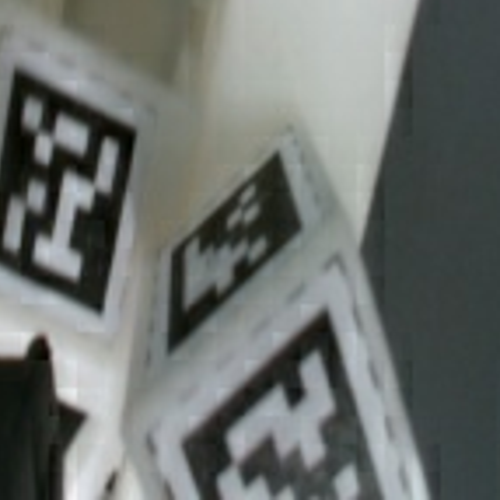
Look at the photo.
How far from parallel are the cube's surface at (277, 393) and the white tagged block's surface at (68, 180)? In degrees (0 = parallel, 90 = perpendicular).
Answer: 3 degrees
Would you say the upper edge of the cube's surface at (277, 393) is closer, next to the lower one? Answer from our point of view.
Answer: Yes
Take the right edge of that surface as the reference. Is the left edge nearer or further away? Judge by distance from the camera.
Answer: Nearer
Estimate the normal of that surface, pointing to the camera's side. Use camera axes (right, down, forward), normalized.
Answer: [0.10, 0.37, -0.92]
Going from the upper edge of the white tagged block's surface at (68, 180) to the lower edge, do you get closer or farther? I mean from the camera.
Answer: Farther
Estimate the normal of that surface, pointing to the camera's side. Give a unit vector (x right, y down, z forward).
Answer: [0.06, 0.38, -0.92]
